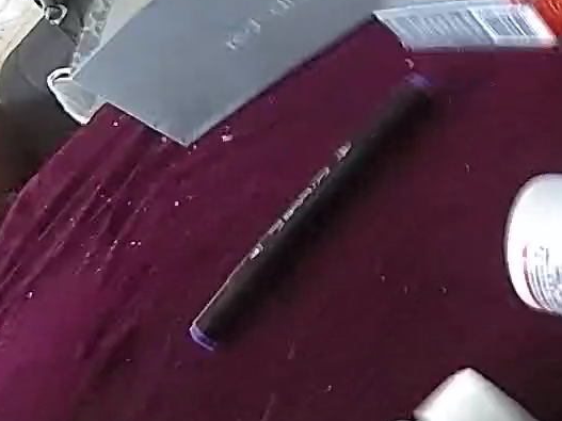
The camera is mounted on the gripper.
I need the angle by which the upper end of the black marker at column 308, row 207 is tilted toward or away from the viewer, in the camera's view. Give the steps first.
Ends: upper column 426, row 80; lower column 192, row 339
Axis, lower to upper (right, down, forward): (0.66, -0.75, -0.06)
Result: toward by 2°
